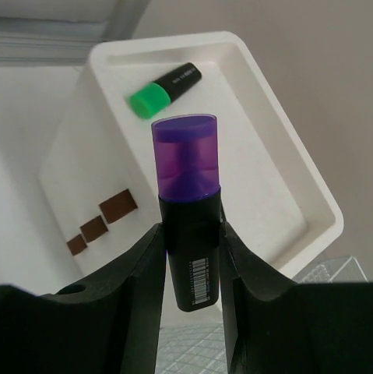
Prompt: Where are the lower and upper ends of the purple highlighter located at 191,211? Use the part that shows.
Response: 199,310 and 182,115

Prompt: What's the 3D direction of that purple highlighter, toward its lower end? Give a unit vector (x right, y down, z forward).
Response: x=0.08, y=0.89, z=0.46

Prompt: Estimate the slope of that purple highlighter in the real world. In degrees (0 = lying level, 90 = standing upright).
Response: 40 deg.

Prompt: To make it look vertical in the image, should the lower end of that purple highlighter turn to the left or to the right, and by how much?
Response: Turn it 5 deg to the left.

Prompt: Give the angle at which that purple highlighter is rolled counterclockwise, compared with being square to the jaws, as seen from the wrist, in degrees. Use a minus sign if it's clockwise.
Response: 2

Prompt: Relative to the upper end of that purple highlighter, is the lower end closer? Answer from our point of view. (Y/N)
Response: N

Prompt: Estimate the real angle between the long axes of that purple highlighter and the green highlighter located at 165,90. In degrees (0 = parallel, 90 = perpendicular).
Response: 80 deg.

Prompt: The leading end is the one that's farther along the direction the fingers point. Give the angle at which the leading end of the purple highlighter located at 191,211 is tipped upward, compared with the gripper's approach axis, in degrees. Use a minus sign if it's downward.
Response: 68

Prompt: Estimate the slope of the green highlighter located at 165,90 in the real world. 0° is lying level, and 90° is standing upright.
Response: 0 deg.

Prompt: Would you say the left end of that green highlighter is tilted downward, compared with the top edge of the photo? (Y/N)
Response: Y

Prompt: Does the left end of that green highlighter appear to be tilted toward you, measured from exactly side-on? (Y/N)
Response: Y

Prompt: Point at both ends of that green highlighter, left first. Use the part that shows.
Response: 133,111 and 198,68

